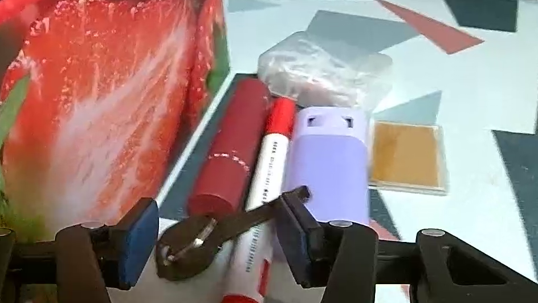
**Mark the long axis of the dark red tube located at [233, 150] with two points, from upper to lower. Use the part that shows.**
[257, 79] and [208, 221]

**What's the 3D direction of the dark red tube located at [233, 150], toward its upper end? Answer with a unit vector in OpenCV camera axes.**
[0.15, -0.64, 0.75]

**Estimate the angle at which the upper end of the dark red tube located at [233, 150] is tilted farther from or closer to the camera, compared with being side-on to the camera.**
50 degrees farther from the camera

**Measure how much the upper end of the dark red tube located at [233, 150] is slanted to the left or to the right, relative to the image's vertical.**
19 degrees to the right

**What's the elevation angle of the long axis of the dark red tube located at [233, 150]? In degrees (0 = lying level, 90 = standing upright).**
1 degree

